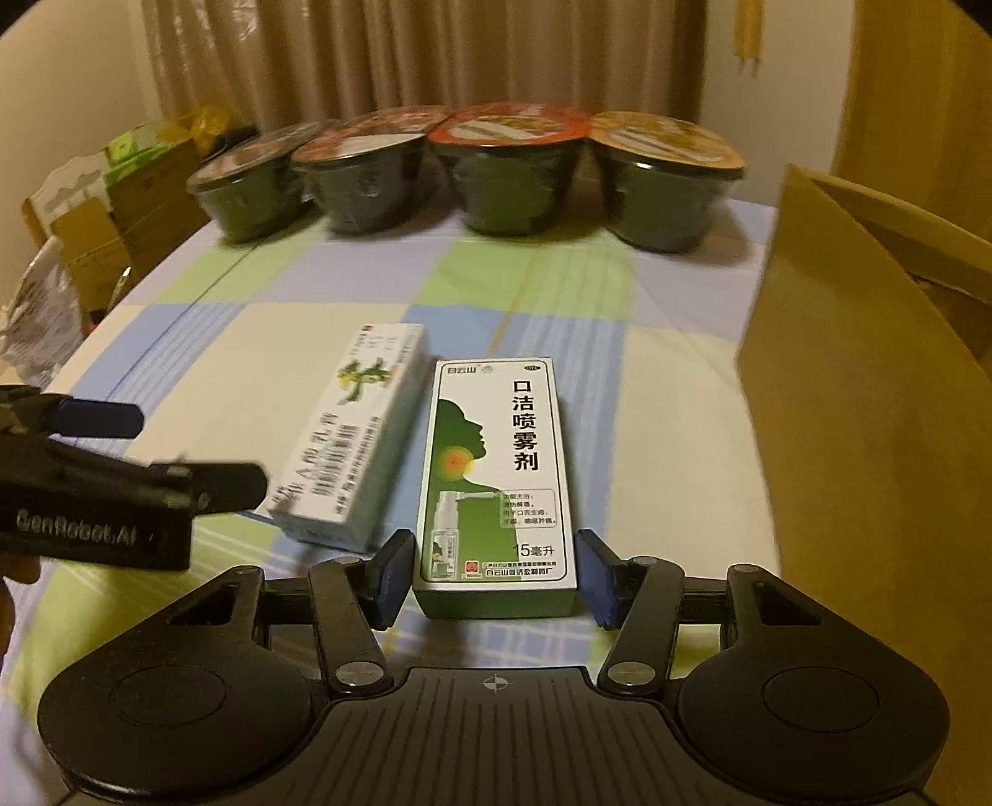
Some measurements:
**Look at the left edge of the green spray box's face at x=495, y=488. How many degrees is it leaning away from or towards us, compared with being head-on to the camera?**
4° away

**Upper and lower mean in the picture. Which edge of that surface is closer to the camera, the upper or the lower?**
Lower

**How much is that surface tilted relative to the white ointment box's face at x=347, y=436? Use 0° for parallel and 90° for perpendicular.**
1°

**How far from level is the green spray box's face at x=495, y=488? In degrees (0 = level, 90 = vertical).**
1°

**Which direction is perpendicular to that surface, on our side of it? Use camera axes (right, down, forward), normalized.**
x=-0.06, y=-0.68, z=-0.73

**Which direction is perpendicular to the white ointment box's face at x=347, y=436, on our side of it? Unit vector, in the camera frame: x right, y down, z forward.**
x=-0.06, y=-0.69, z=-0.72

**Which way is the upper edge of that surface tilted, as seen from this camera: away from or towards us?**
Away

